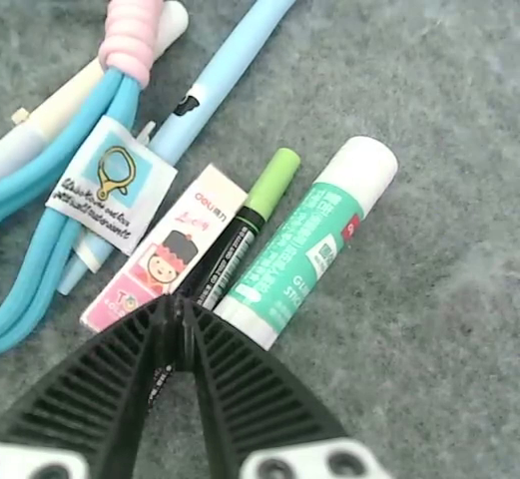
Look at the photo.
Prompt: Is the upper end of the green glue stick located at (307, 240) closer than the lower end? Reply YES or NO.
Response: NO

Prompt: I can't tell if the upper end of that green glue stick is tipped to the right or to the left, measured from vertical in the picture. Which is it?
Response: right

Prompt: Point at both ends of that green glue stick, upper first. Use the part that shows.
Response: (379, 141) and (241, 333)

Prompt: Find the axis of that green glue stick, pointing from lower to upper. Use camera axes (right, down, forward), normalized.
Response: [0.56, -0.75, 0.35]

